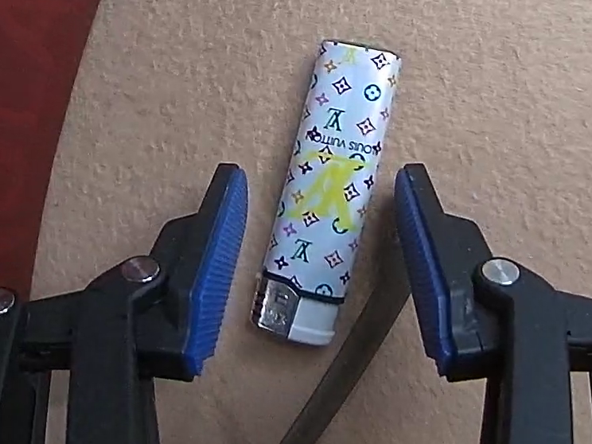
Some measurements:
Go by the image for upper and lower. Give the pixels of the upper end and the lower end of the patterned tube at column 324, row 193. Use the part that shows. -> column 357, row 44 and column 289, row 340
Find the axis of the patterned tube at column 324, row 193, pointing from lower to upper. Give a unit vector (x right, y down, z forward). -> (0.22, -0.97, -0.11)
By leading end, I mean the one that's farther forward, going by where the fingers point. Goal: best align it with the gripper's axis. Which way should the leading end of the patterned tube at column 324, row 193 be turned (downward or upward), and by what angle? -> Turn it 61° down.
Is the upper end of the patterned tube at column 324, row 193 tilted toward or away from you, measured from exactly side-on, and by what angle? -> 3° toward.
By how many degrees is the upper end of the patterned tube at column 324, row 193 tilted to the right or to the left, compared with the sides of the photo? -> 13° right.
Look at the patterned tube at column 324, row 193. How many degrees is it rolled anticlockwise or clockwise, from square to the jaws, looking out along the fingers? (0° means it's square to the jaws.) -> 14° clockwise.
